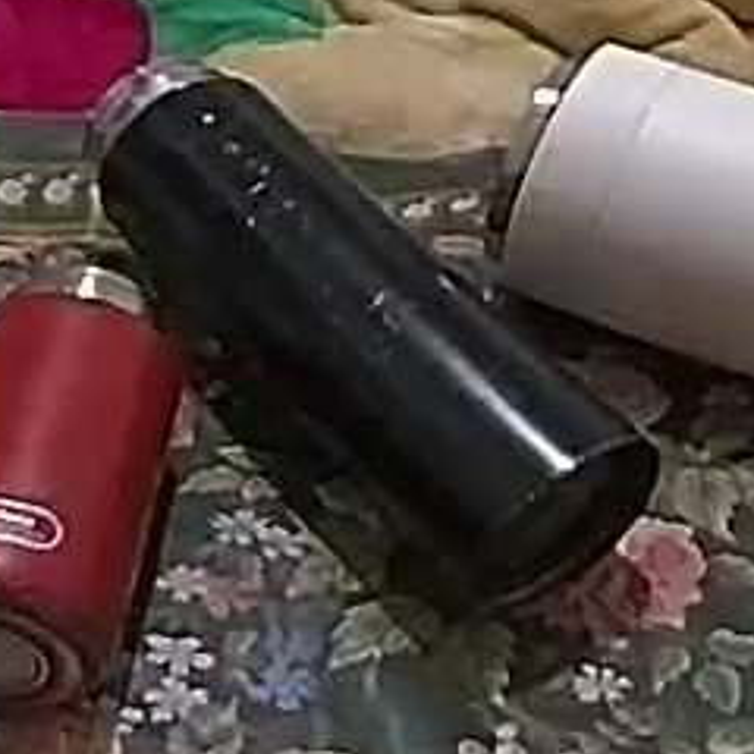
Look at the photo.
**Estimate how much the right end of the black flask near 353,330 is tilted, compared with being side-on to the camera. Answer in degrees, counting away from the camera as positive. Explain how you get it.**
Ends: right 607,551; left 107,95
Axis, left to right (right, down, forward): (0.61, 0.59, -0.53)
Result: -35

